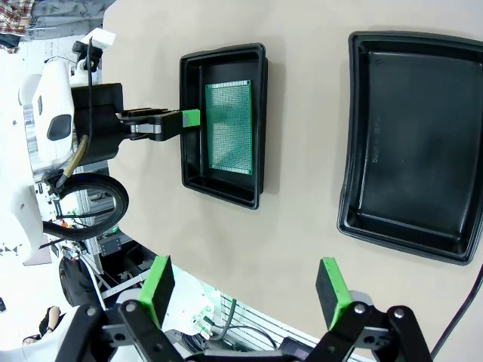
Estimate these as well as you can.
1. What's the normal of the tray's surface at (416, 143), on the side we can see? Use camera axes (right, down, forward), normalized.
x=-0.62, y=0.22, z=-0.75
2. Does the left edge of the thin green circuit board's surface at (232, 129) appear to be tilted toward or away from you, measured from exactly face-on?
Away from me
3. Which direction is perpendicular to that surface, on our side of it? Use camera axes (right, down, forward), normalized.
x=-0.64, y=0.22, z=-0.74
